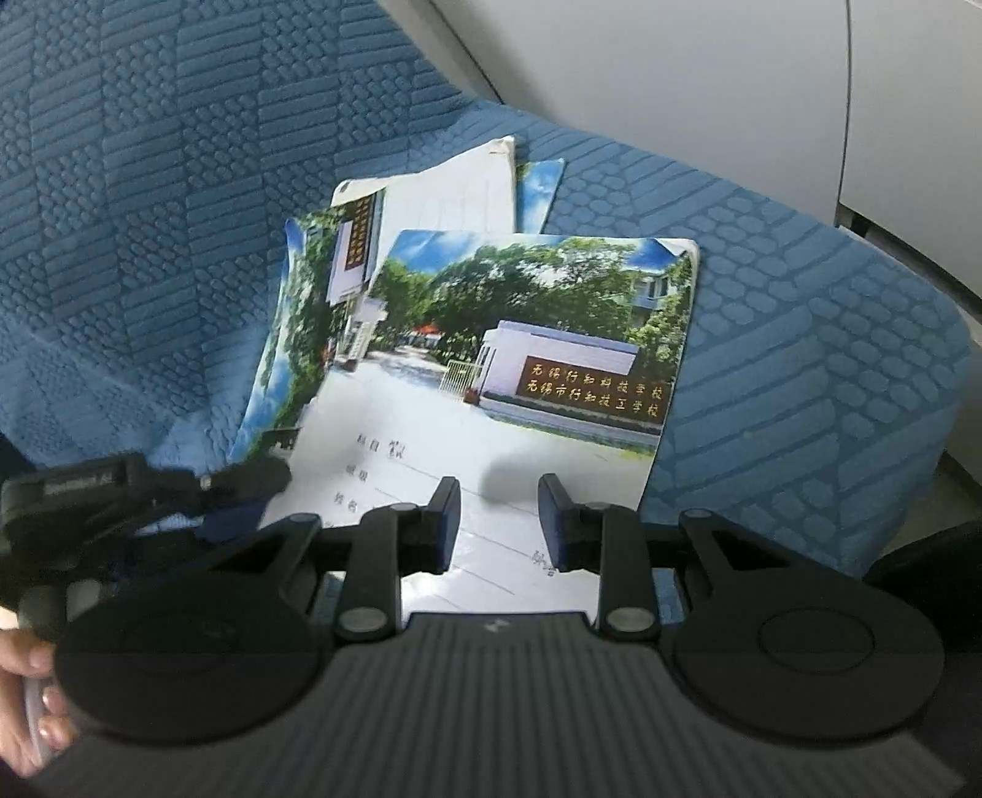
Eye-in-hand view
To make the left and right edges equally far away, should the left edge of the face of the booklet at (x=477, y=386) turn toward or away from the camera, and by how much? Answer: turn it 33 degrees toward the camera
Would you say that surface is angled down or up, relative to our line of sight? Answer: up
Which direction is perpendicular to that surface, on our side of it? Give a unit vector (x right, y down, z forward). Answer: [-0.49, -0.31, -0.82]
